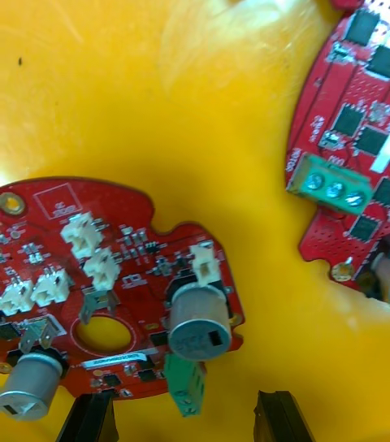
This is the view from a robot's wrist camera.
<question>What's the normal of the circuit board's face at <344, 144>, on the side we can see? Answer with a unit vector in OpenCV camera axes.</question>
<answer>(-0.17, 0.28, -0.94)</answer>
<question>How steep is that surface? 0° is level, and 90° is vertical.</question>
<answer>9 degrees.</answer>
